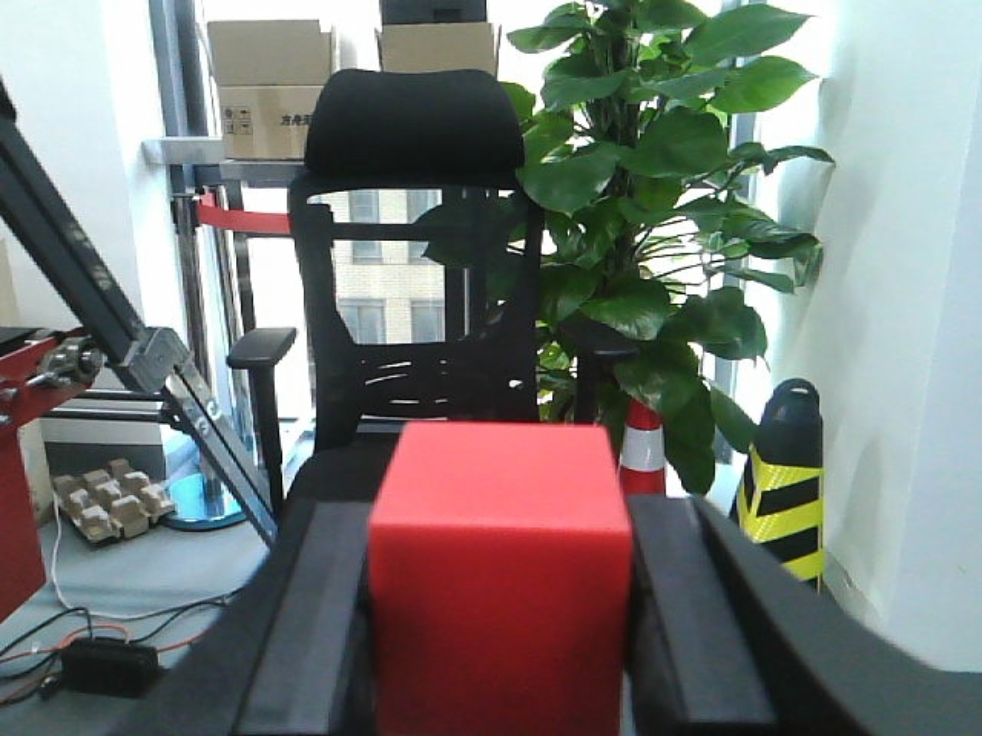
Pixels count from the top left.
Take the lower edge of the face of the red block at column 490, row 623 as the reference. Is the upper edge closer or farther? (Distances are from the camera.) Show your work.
Normal (right, down, forward): (0.00, 0.30, -0.95)
Result: Closer.
